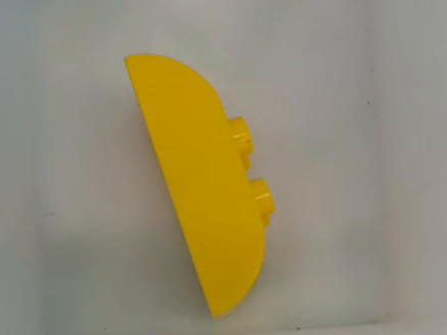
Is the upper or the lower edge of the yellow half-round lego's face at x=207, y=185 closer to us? lower
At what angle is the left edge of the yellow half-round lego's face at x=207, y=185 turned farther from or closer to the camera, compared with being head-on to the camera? farther by 1 deg
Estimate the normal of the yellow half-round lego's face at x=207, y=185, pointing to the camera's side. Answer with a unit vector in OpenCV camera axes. [0.01, -0.24, -0.97]
